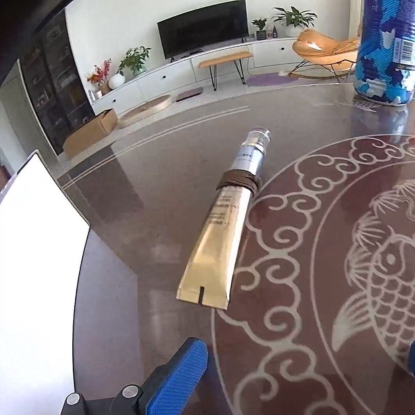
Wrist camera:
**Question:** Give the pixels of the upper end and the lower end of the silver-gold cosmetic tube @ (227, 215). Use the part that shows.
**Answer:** (263, 128) and (200, 306)

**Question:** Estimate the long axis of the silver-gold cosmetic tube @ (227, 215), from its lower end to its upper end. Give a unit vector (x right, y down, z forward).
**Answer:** (0.33, -0.84, 0.43)

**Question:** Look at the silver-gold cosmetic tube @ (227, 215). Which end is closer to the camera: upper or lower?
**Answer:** lower

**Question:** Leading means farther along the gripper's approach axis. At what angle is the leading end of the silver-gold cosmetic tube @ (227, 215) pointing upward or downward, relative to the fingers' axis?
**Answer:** 57 degrees up

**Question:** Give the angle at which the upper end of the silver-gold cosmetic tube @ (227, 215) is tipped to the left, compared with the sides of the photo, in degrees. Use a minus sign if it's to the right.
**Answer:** -20

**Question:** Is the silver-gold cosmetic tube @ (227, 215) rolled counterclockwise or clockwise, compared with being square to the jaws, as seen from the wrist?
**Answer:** CW

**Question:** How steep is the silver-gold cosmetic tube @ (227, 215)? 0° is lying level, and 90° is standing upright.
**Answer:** 11 degrees

